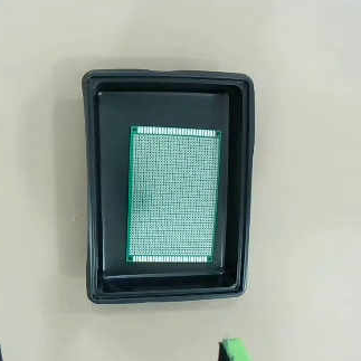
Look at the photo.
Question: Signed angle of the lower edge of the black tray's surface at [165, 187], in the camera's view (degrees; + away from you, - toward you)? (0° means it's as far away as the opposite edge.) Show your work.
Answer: Normal (right, down, forward): (0.21, 0.11, -0.97)
Result: 7

